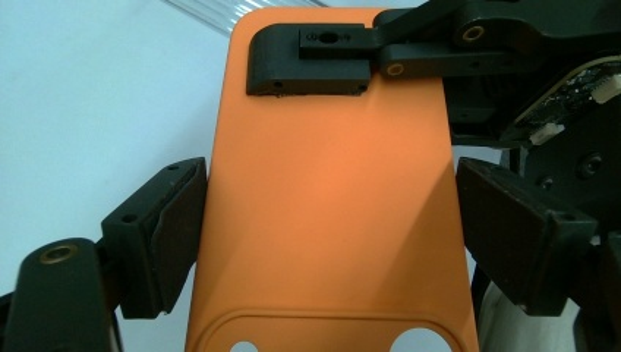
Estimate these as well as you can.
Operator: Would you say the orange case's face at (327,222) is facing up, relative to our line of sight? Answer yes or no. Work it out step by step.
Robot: Normal (right, down, forward): (0.03, -0.32, -0.95)
Result: Yes
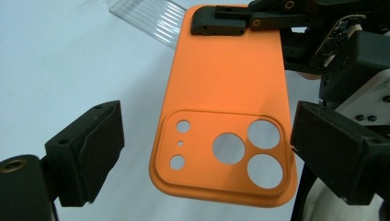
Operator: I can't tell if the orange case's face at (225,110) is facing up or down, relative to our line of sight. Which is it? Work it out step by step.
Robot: Normal (right, down, forward): (-0.02, -0.48, -0.88)
Result: Up
